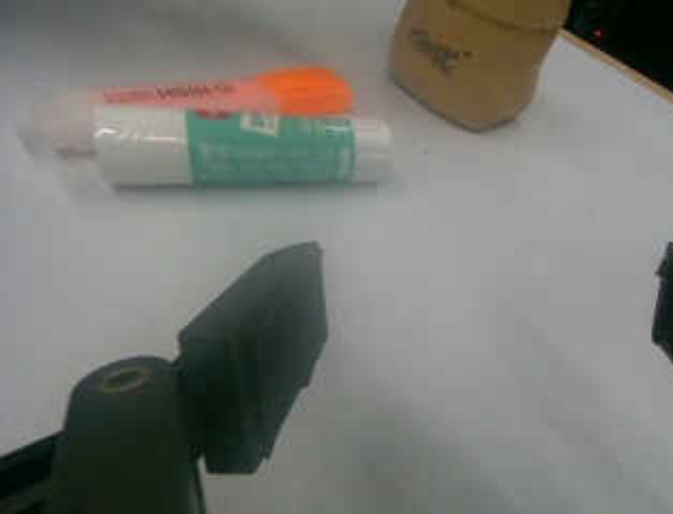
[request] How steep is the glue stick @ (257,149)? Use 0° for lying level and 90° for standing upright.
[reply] 0 degrees.
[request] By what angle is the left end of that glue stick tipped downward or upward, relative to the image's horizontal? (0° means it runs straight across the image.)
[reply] 1 degree upward.
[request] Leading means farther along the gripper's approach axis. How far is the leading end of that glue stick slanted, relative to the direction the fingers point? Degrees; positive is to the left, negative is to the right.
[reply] -64
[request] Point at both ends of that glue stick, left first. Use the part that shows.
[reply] (94,146) and (389,151)
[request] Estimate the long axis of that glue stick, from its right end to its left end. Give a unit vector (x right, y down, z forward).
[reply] x=-0.98, y=0.08, z=-0.21
